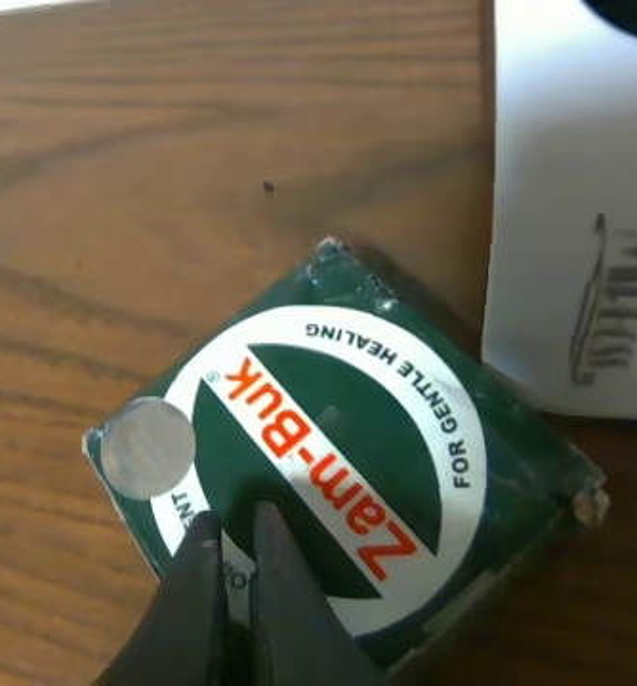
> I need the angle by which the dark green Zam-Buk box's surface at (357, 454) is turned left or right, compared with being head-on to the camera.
7° left
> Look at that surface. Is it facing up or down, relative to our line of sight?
Up
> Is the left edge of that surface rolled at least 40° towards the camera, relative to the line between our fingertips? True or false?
False
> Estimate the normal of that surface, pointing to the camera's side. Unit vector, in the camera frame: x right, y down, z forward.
(-0.18, -0.38, -0.91)
